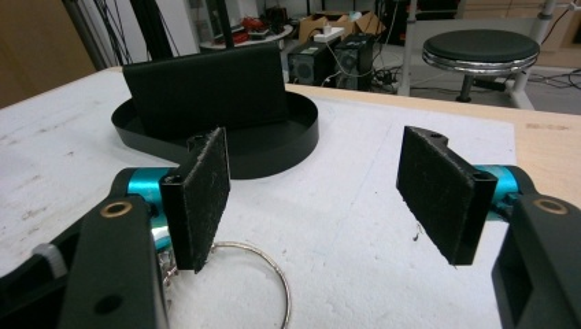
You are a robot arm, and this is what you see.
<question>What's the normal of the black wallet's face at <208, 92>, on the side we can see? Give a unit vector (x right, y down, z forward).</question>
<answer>[0.07, 0.45, -0.89]</answer>
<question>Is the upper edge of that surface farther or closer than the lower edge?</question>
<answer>closer</answer>
